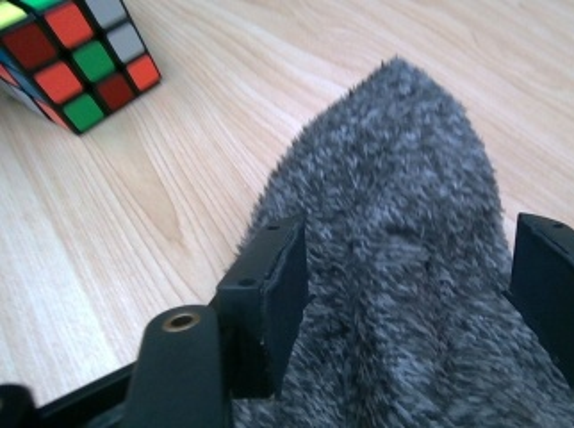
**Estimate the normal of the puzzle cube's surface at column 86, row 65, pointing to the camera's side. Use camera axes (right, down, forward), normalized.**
(0.76, 0.45, -0.47)

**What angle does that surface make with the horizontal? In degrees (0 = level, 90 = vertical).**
87 degrees

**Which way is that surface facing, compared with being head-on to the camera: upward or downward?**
down

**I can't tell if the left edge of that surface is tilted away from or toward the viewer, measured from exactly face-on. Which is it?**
toward

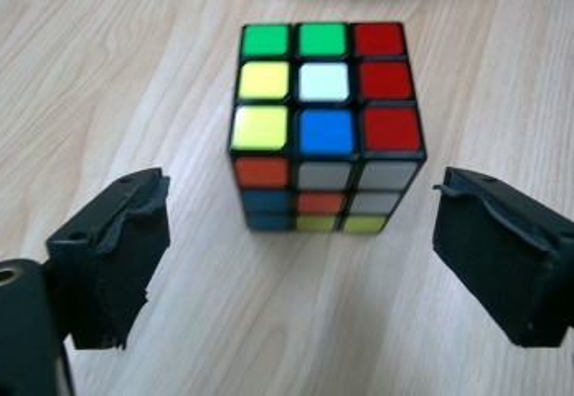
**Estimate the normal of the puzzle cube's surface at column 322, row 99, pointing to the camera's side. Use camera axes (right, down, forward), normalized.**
(-0.02, -0.39, -0.92)

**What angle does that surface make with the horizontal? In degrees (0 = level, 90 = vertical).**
4 degrees

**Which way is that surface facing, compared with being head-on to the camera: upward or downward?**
up

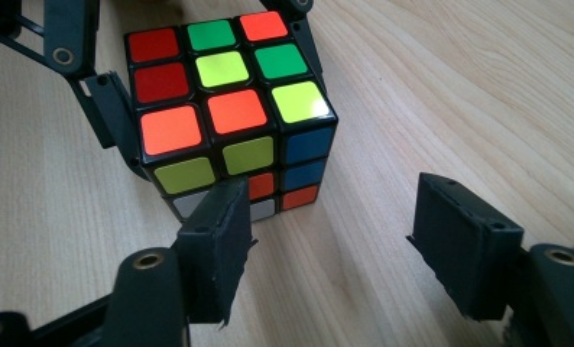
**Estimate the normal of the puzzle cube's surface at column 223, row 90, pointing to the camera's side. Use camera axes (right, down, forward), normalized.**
(0.05, -0.45, -0.89)

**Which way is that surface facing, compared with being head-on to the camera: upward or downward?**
up

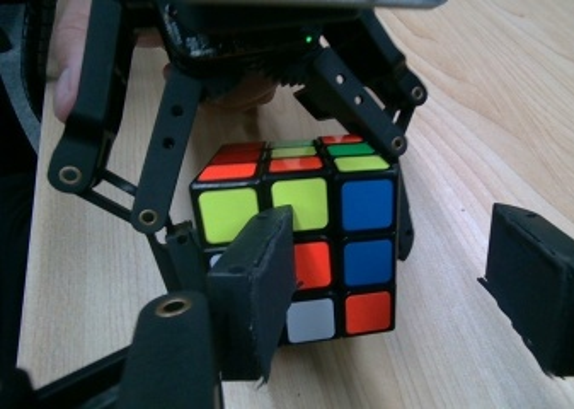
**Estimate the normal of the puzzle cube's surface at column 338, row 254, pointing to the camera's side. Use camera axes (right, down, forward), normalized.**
(-0.09, 0.23, -0.97)

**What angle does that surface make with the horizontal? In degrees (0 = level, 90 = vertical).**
47 degrees

